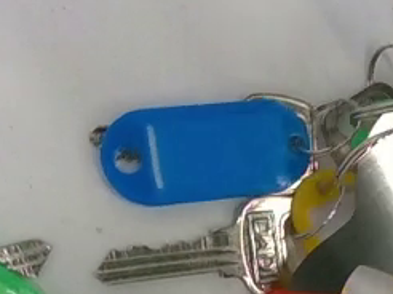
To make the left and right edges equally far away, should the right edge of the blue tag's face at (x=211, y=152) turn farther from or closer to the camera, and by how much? Turn it 6 degrees closer to the camera.
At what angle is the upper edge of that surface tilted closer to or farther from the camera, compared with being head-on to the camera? 12 degrees farther from the camera.
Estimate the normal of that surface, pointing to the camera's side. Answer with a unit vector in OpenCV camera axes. (0.08, -0.21, -0.97)
